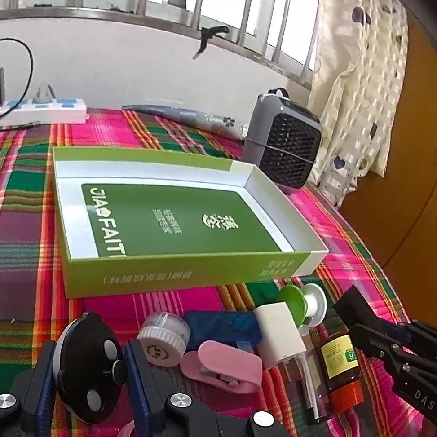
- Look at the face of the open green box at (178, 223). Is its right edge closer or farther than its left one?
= farther
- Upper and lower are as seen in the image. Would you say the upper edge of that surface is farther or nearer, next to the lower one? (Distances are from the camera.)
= farther
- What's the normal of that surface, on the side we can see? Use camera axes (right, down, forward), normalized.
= [0.40, -0.77, -0.51]
